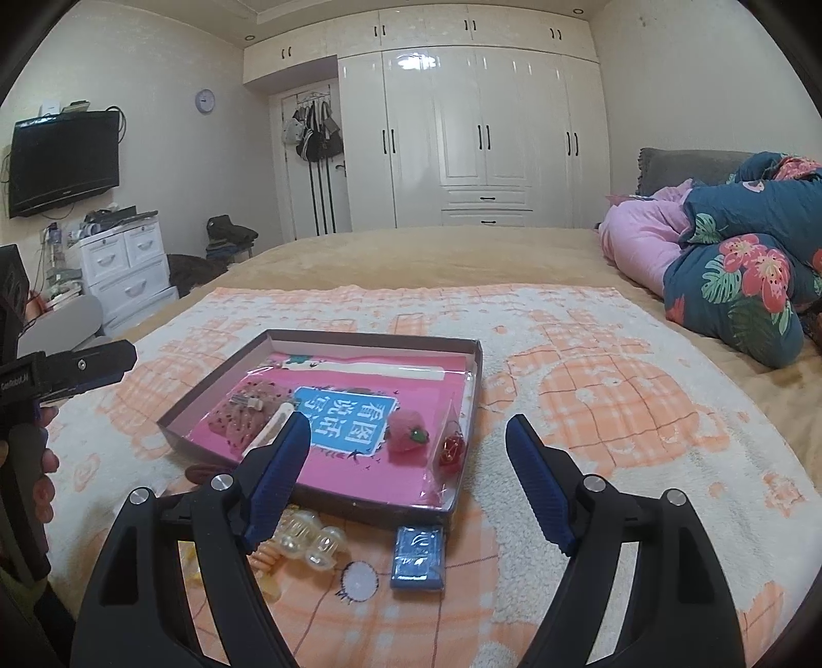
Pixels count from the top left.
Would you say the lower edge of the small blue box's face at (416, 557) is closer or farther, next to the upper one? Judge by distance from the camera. closer
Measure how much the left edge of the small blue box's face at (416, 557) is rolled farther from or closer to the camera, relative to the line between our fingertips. 0°
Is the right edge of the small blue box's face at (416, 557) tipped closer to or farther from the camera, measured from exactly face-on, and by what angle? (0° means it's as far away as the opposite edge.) farther by 2°
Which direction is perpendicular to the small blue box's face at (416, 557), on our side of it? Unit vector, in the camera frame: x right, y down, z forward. x=0.01, y=-0.91, z=-0.41
